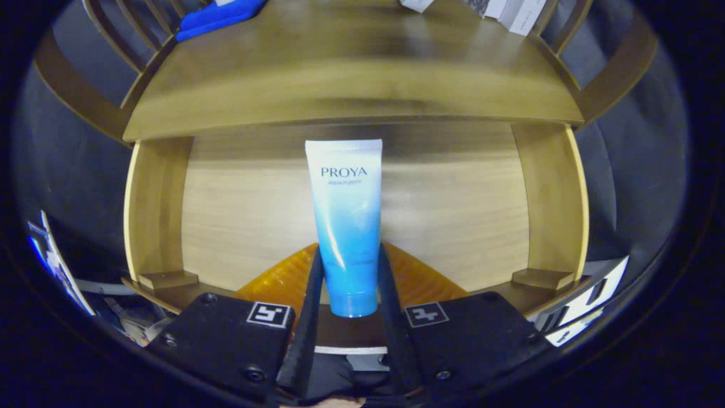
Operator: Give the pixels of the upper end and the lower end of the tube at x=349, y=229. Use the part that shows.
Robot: x=343, y=139 and x=356, y=317
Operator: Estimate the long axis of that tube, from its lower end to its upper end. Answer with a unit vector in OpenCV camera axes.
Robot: [-0.05, -0.96, -0.27]
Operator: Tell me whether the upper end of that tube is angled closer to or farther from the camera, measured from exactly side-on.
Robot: closer
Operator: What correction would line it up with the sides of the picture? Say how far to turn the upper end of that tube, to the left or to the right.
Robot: turn it 4 degrees right
